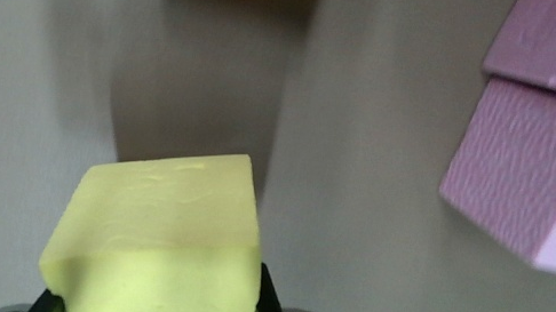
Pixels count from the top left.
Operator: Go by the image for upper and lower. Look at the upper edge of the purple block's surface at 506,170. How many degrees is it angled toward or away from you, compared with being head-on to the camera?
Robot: 13° away from me
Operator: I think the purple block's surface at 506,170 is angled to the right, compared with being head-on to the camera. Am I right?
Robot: no
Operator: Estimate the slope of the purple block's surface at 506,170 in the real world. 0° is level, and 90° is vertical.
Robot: 89°
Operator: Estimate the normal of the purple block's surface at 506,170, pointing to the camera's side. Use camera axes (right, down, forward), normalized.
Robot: [-0.92, -0.19, -0.33]
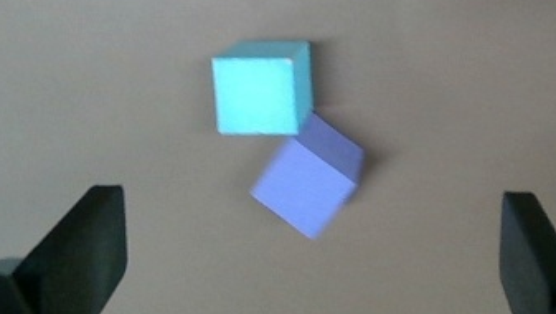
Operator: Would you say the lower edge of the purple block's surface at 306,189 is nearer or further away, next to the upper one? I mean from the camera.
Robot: further away
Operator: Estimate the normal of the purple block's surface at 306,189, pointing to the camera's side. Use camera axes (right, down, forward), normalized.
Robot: [-0.24, 0.38, -0.89]
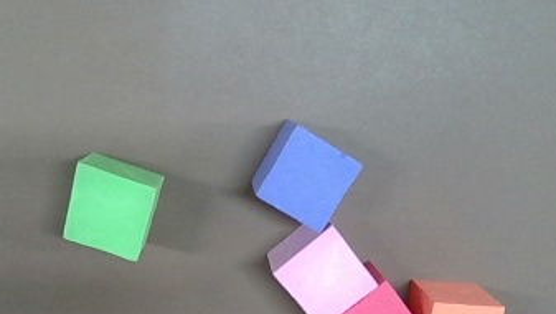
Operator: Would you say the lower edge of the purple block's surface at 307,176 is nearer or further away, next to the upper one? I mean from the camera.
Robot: further away
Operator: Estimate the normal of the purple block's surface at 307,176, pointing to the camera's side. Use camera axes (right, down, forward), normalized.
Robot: [0.04, 0.19, -0.98]
